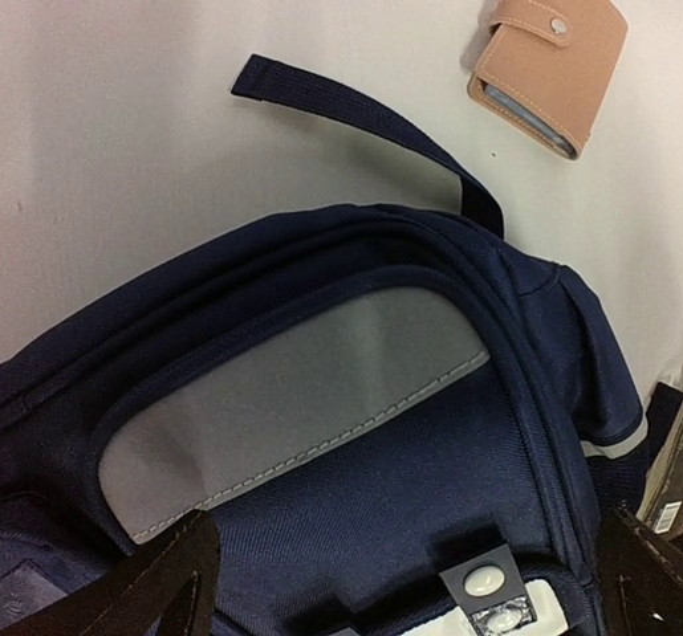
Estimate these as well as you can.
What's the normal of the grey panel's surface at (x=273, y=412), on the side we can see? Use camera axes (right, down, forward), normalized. [0.04, -0.02, -1.00]
